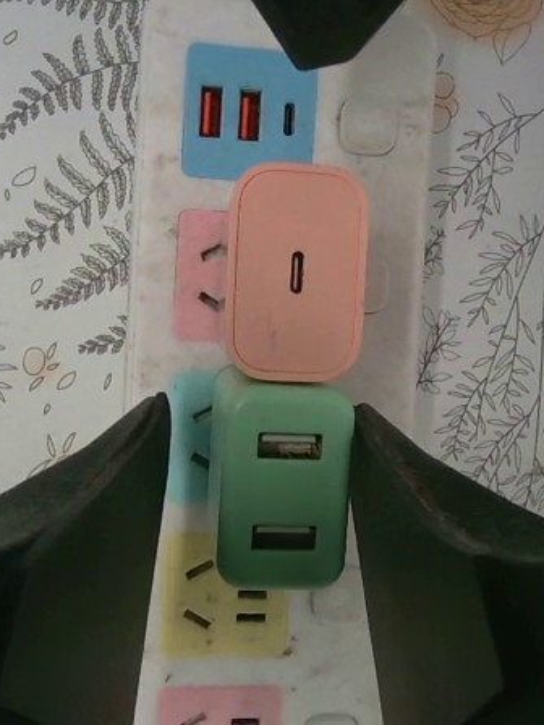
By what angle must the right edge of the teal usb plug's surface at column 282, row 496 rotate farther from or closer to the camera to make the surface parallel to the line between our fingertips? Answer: turn it 7° closer to the camera
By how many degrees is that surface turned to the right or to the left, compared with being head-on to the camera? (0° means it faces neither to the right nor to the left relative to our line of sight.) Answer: 9° right
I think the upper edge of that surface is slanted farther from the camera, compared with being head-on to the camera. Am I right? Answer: no
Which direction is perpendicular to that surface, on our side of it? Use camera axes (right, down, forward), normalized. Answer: x=0.13, y=0.11, z=-0.99
